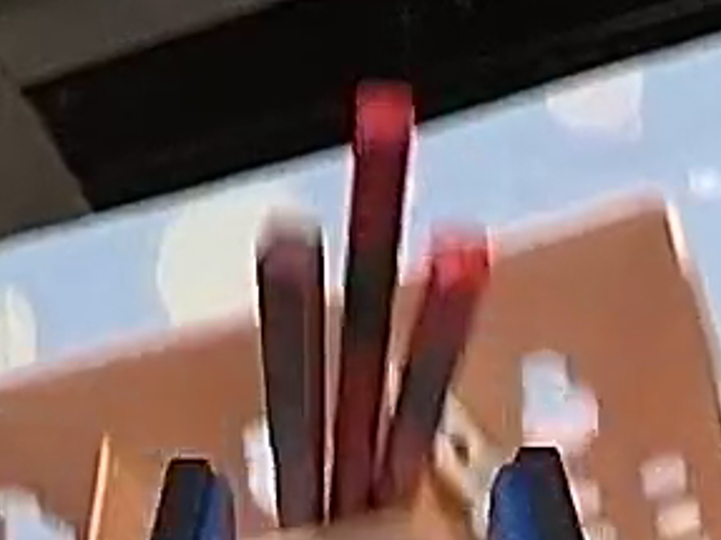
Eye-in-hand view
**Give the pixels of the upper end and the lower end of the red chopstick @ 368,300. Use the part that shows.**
387,83 and 348,517

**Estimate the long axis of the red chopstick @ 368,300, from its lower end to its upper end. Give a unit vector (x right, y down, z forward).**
(0.06, -0.75, -0.66)

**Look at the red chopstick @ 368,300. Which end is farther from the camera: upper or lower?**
lower

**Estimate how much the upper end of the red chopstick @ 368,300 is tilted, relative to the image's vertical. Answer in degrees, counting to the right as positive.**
5

